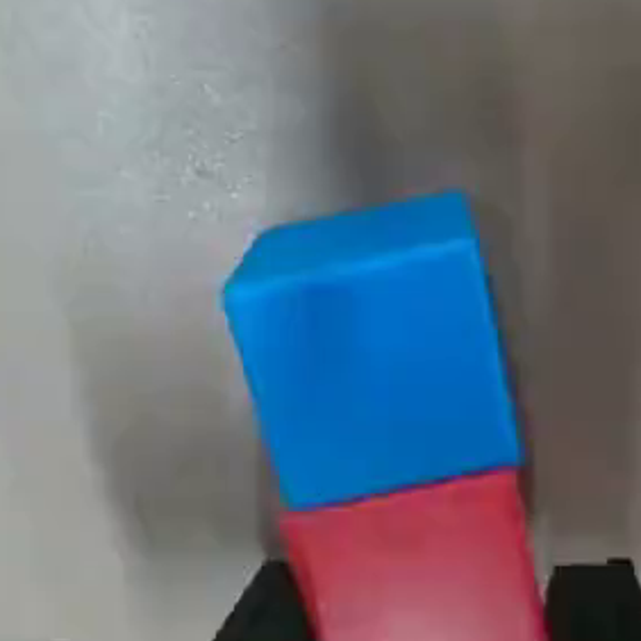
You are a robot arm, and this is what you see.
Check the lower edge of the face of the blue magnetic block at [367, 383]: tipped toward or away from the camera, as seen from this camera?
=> Away.
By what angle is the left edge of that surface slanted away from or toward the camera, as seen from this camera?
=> 5° away.
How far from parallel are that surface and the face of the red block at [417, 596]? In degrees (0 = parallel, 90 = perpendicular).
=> 1°.
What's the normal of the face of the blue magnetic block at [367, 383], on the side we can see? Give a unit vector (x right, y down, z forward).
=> (-0.13, 0.28, -0.95)
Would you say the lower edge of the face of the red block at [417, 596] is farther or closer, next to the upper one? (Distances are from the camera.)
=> Farther.
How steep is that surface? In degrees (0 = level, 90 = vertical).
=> 2°.
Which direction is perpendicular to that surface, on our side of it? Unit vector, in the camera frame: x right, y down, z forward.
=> (-0.14, 0.28, -0.95)
